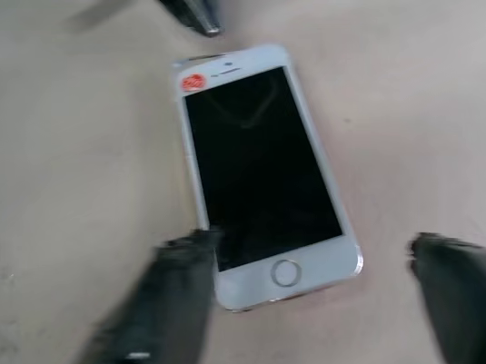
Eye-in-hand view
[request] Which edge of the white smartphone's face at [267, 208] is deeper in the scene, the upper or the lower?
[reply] upper
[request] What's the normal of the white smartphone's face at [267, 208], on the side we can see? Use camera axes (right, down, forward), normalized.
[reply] (-0.12, -0.42, -0.90)
